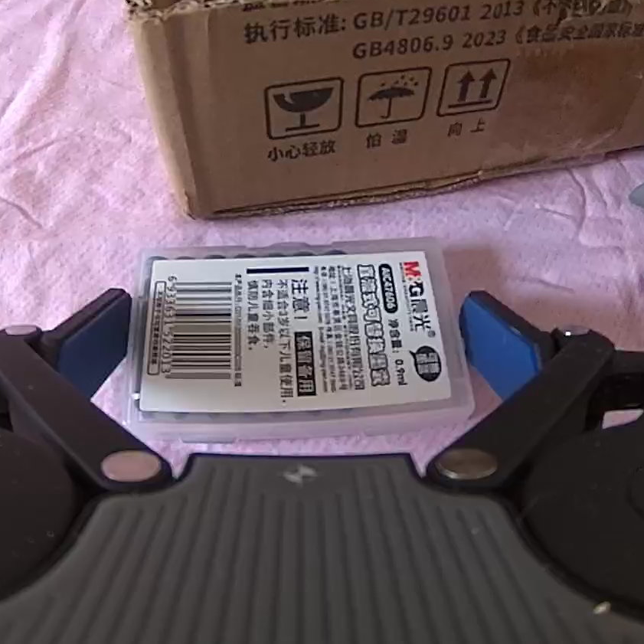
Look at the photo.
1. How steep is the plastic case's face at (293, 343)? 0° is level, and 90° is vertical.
3 degrees
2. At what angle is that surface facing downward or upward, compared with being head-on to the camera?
20 degrees upward
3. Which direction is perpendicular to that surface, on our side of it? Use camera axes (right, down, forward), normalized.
x=0.02, y=-0.37, z=-0.93
